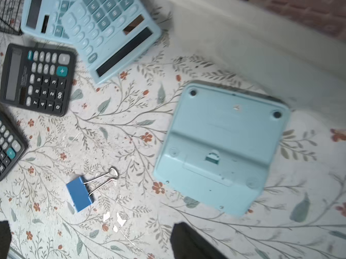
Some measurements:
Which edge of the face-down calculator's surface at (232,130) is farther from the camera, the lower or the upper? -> the upper edge
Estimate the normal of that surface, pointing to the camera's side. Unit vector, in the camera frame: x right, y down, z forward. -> [0.06, -0.20, -0.98]
